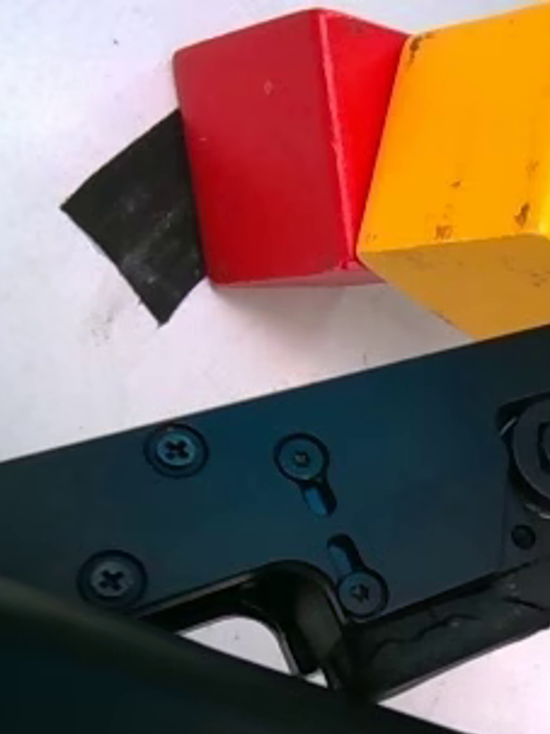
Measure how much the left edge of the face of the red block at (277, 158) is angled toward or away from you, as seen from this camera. 50° away
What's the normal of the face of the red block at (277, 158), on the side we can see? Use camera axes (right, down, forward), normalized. [-0.77, 0.11, -0.62]
